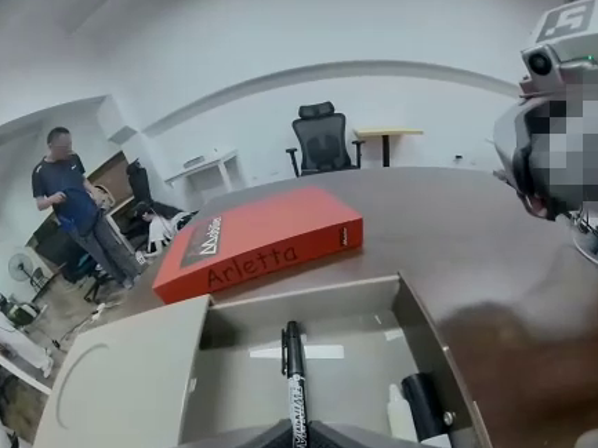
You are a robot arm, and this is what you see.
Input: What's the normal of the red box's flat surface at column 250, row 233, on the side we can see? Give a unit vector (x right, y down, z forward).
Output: [-0.18, -0.90, -0.40]
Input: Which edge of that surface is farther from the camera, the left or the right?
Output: the left edge
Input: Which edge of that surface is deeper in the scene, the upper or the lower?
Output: the upper edge
